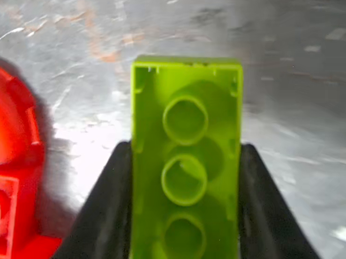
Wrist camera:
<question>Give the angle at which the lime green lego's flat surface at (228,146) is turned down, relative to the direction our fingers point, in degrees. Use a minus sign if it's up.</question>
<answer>-36</answer>
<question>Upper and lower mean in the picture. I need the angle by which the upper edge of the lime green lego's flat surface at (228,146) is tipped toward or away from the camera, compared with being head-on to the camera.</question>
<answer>17° toward</answer>
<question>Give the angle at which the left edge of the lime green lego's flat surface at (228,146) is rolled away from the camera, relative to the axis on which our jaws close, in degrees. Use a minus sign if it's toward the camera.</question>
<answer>2</answer>
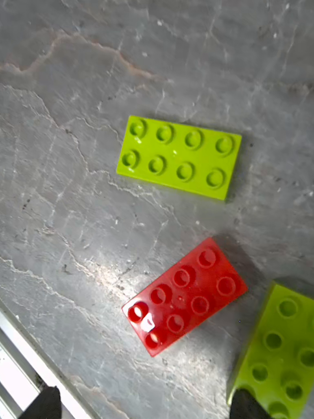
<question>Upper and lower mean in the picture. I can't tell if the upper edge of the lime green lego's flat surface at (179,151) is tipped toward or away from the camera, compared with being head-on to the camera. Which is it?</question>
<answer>away</answer>
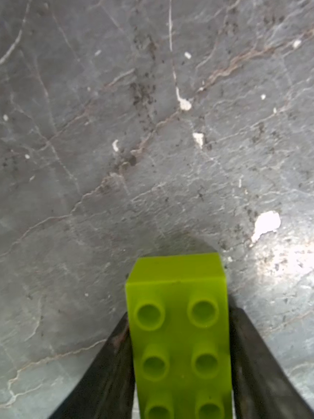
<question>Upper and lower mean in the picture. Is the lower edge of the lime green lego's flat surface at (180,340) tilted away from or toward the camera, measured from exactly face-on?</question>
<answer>away</answer>
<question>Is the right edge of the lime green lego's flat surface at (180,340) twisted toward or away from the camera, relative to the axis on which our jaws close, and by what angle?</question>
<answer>1° toward</answer>
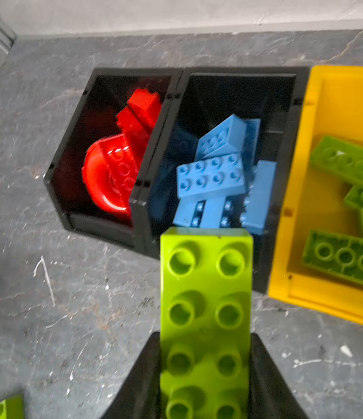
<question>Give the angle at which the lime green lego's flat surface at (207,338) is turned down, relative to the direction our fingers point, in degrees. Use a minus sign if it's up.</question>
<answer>-28</answer>
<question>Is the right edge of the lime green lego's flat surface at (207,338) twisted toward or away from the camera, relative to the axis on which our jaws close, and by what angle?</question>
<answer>3° toward</answer>
